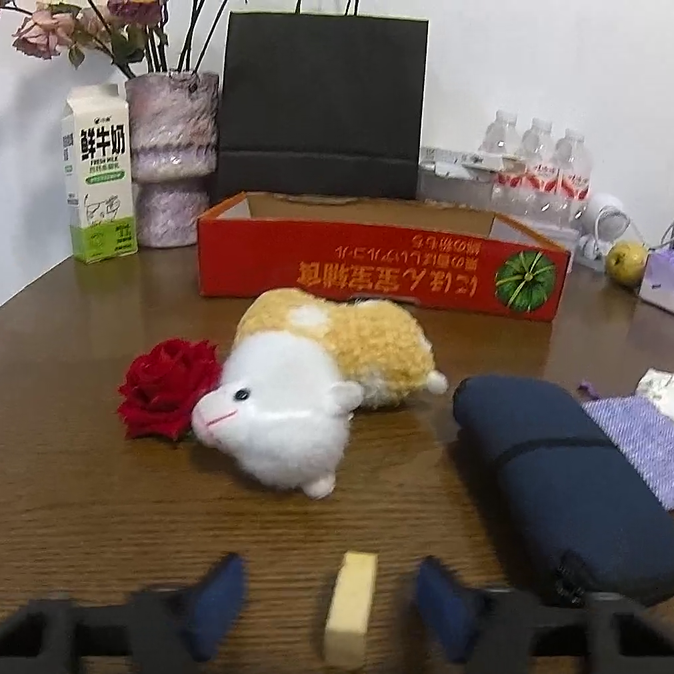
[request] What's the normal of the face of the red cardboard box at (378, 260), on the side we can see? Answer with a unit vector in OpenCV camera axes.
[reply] [0.00, 0.41, -0.91]
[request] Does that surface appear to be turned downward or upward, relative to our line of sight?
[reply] Downward
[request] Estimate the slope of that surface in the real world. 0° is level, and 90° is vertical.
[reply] 88 deg
